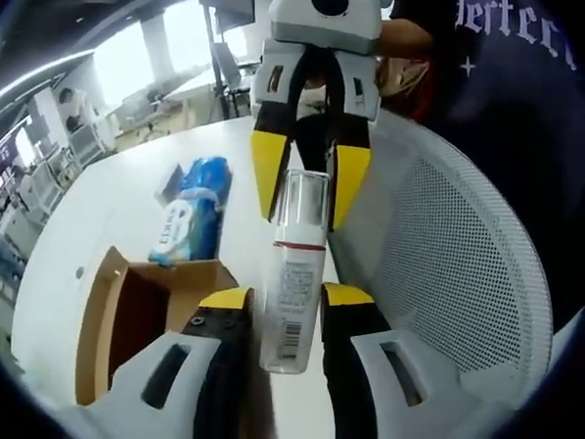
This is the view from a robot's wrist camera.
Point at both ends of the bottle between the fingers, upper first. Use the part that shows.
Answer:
(306, 170) and (283, 373)
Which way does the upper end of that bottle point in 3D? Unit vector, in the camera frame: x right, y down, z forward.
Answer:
(0.10, -0.99, 0.12)
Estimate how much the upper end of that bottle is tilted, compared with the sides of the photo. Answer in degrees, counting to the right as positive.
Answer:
7
